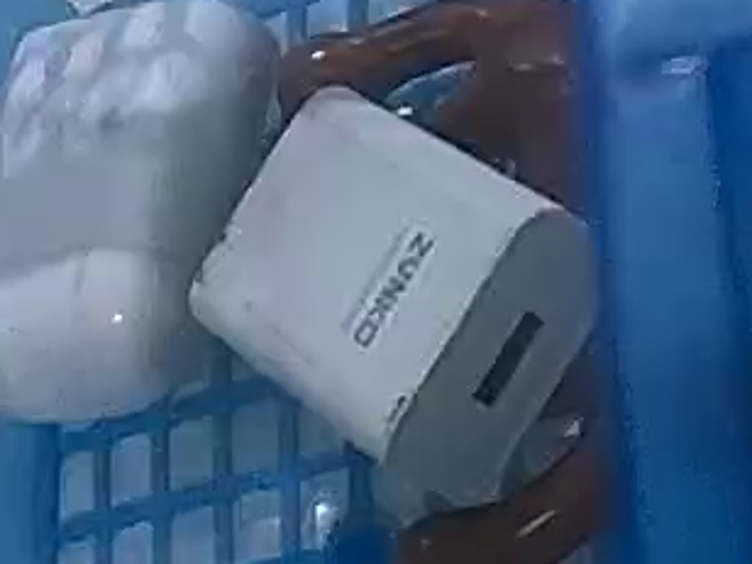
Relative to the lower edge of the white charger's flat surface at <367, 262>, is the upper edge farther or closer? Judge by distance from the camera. Farther
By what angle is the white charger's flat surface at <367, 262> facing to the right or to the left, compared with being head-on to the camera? Left by 36°
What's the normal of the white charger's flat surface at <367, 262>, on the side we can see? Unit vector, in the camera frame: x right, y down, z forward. (-0.53, -0.40, -0.74)
